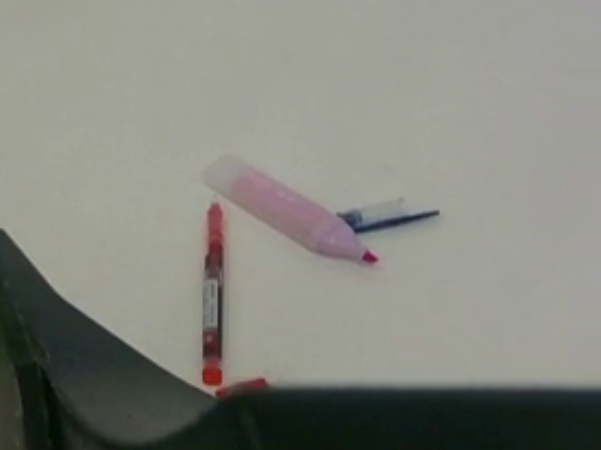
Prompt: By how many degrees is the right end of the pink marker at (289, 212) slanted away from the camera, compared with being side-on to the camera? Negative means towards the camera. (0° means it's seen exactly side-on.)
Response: -25

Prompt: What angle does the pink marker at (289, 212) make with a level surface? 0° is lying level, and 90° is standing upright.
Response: 2 deg

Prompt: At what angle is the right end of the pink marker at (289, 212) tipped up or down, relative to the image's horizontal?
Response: down by 30 deg

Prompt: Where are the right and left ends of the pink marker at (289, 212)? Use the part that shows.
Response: (375, 262) and (209, 166)

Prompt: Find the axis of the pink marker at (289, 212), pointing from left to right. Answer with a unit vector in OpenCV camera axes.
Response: [0.78, 0.48, -0.41]

